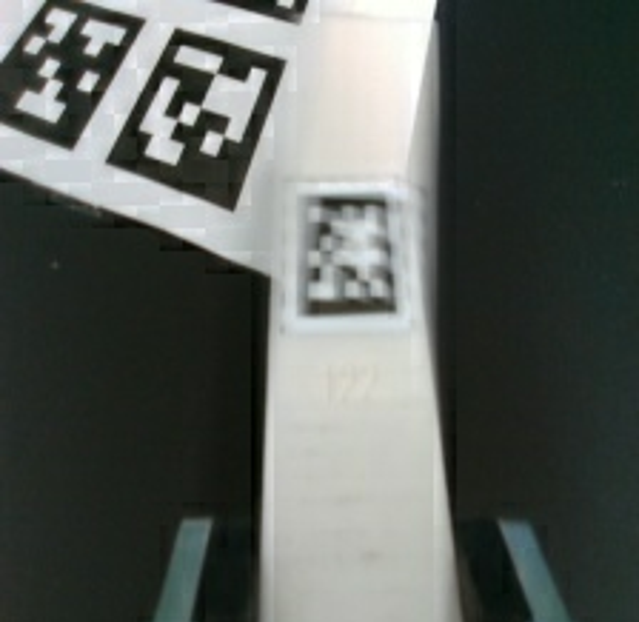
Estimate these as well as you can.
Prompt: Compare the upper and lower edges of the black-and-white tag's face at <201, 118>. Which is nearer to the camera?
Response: the lower edge

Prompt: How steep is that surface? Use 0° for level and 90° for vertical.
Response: 0 degrees

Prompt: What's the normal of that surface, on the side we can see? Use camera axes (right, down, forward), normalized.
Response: (-0.03, -0.64, -0.77)

